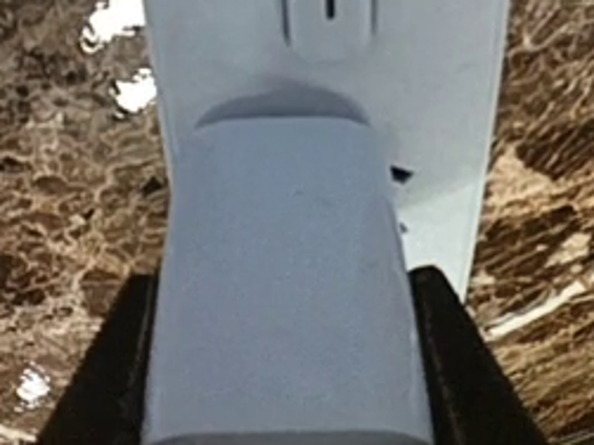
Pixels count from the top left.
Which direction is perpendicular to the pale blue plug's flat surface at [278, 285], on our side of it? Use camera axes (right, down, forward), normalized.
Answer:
[0.01, -0.66, -0.75]
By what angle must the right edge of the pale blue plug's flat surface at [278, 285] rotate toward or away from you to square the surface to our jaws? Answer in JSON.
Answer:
{"turn": "toward", "degrees": 1}
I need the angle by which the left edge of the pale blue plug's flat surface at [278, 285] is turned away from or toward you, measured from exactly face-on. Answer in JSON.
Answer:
{"direction": "none", "degrees": 0}
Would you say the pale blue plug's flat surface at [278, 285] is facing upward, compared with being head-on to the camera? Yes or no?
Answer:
Yes.
